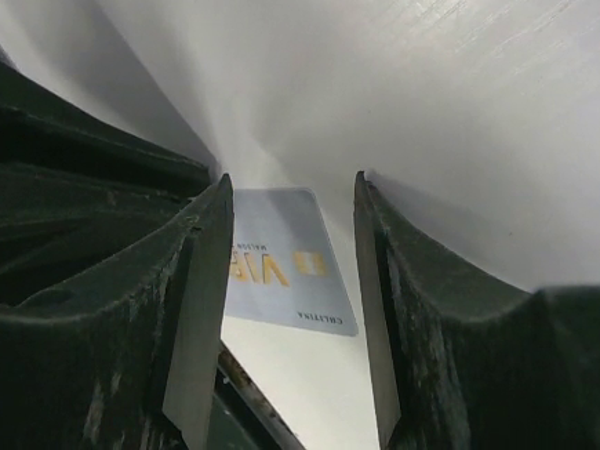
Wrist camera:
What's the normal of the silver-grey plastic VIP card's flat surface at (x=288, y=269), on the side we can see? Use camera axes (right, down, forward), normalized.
[-0.54, 0.50, -0.68]

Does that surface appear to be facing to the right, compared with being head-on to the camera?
No

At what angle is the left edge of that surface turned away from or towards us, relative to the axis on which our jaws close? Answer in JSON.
{"direction": "away", "degrees": 31}

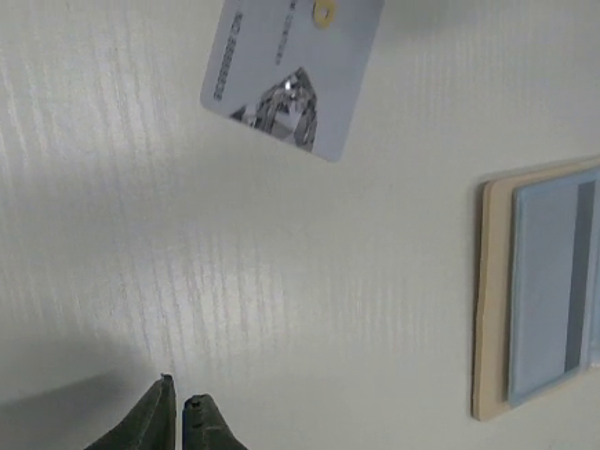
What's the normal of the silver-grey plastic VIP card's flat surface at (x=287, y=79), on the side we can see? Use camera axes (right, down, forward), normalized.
[0.57, 0.04, -0.82]

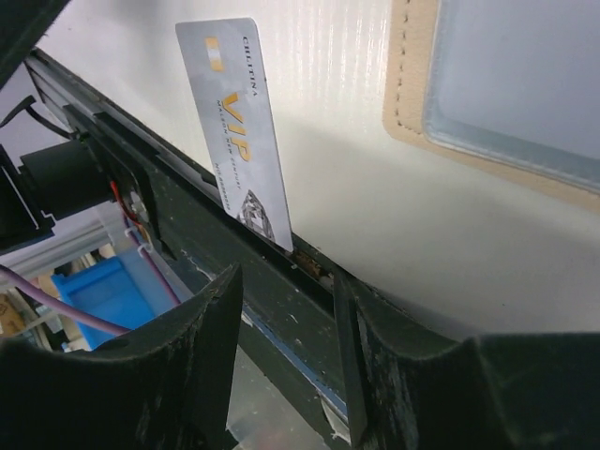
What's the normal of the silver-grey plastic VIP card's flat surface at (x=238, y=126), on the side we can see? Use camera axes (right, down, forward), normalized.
[-0.75, 0.43, -0.50]

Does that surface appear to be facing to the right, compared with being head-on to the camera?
No

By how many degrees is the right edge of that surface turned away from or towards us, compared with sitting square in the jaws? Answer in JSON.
{"direction": "towards", "degrees": 49}

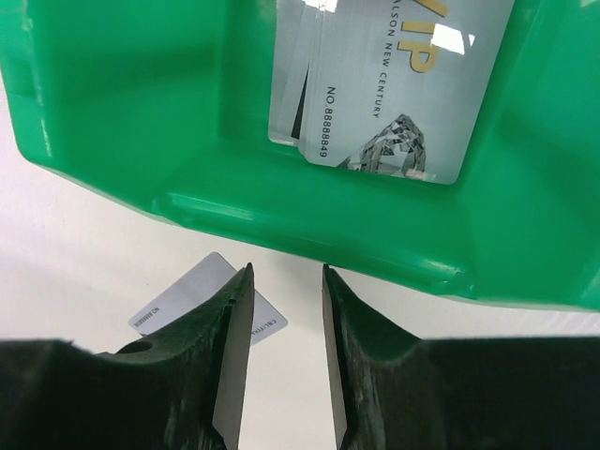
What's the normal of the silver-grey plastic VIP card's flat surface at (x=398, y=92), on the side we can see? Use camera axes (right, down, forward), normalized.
[-0.21, 0.48, -0.85]

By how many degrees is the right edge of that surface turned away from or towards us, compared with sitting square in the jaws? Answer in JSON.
{"direction": "towards", "degrees": 12}

